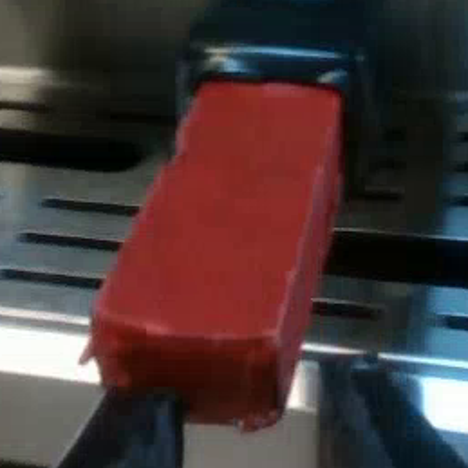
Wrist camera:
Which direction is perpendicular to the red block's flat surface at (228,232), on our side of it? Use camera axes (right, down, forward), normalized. (-0.07, -0.75, -0.66)
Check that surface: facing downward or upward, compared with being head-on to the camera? up
